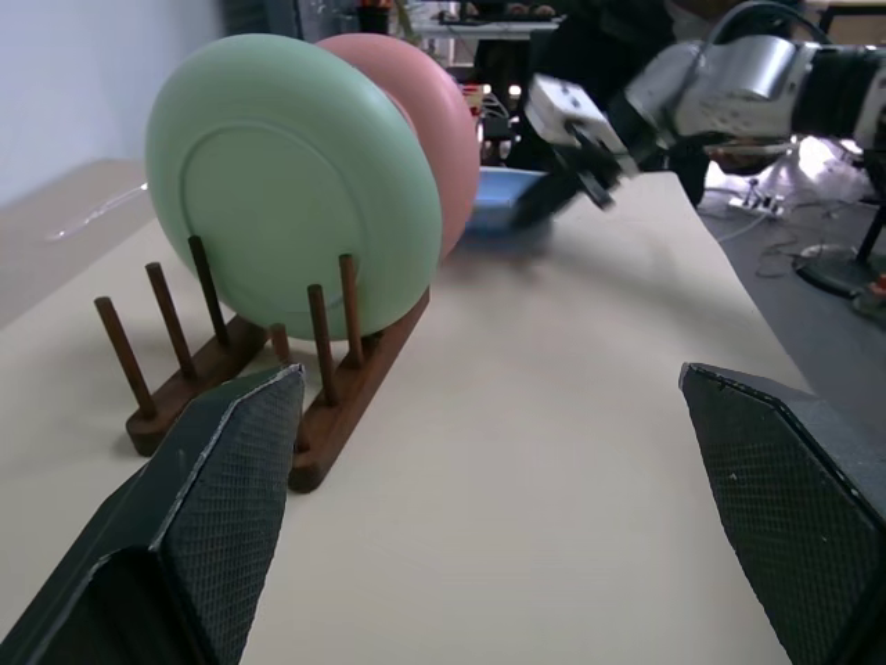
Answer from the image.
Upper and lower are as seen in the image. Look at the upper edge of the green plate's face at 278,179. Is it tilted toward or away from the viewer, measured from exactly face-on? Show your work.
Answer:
Normal (right, down, forward): x=-0.26, y=0.56, z=-0.79
Result: toward the viewer
